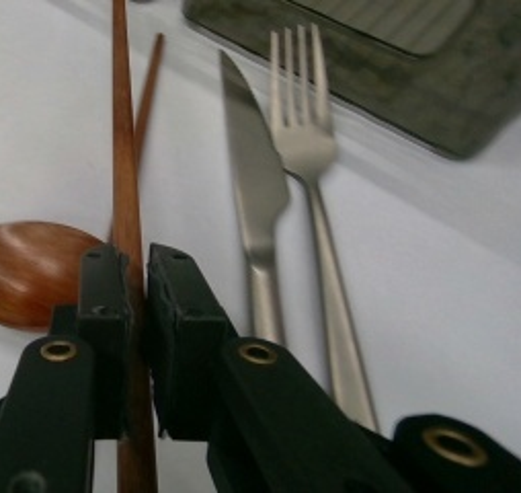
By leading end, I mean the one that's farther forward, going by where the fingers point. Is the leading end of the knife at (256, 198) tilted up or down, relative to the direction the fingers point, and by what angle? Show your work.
Ends: upper (236, 48); lower (274, 344)
Axis, lower to upper (right, down, forward): [-0.10, -0.86, 0.50]
Fingers: [-0.35, -0.31, 0.89]
Result: 42° up.
